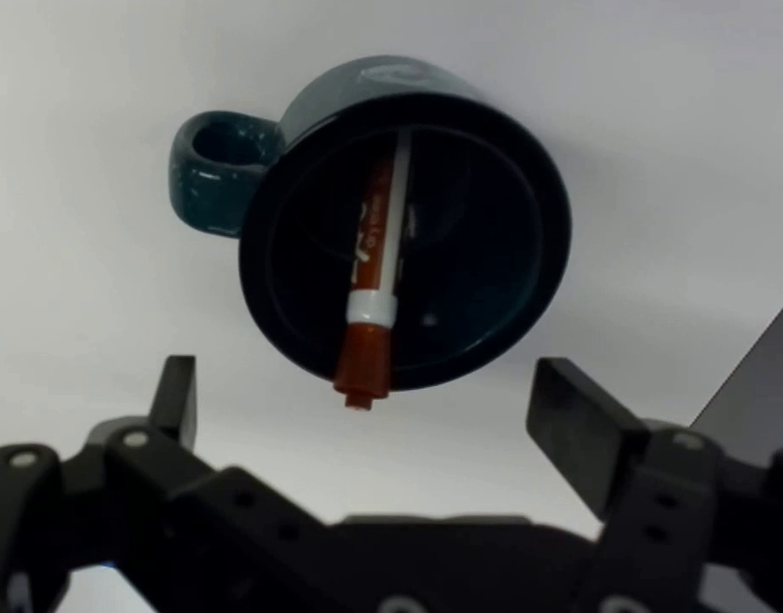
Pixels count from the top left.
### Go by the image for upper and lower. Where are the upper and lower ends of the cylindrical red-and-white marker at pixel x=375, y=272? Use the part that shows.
x=394, y=131 and x=357, y=409

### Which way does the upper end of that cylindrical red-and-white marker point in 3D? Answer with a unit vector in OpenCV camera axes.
[0.11, -0.96, 0.26]

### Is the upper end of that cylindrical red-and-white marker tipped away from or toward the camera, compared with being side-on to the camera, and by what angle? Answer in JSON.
{"direction": "away", "degrees": 19}

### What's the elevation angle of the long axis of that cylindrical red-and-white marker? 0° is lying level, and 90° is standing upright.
46 deg.

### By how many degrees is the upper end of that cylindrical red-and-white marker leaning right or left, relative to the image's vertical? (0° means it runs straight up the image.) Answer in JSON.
{"direction": "right", "degrees": 7}

